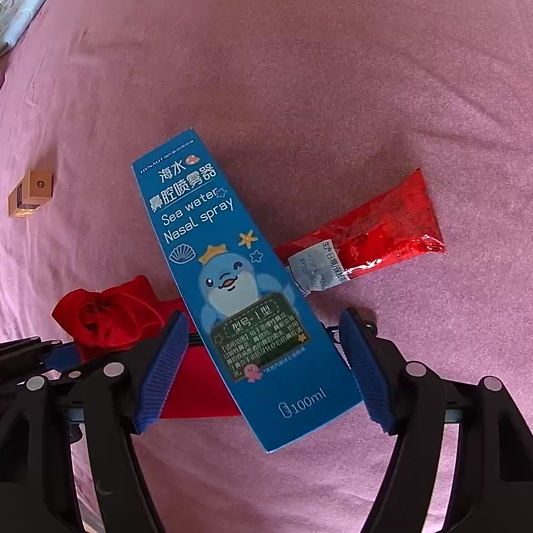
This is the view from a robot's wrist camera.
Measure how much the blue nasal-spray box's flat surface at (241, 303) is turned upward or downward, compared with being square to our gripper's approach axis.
38° upward
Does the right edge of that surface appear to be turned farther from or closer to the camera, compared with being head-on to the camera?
Closer to the camera
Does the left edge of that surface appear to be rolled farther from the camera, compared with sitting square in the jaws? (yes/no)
Yes
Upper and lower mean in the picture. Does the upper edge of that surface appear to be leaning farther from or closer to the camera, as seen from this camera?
Farther from the camera
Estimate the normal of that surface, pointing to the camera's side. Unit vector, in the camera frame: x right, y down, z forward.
(-0.19, -0.31, -0.93)
